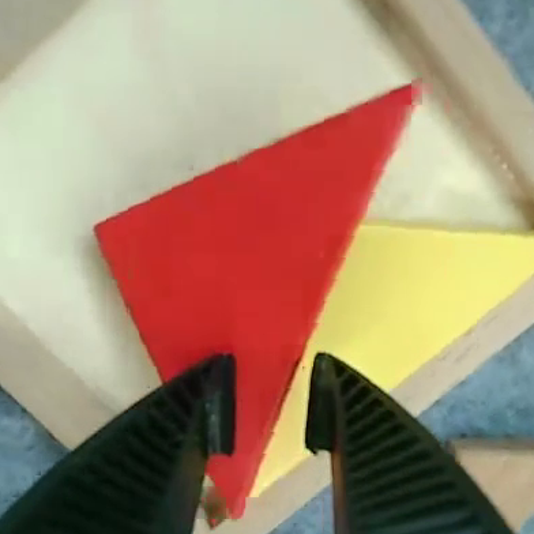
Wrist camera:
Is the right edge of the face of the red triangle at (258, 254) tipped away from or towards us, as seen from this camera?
towards us

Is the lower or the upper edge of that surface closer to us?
the upper edge

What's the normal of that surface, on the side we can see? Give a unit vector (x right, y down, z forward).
(-0.39, 0.26, -0.88)

